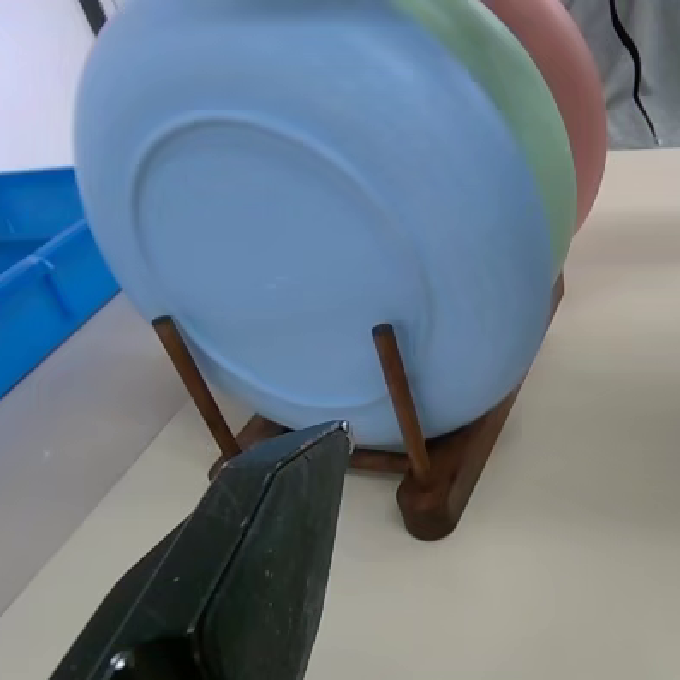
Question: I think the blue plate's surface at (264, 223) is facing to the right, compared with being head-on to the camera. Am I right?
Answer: no

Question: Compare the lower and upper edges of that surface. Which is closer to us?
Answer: the upper edge

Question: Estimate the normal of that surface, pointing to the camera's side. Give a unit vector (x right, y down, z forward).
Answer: x=-0.42, y=0.56, z=-0.71

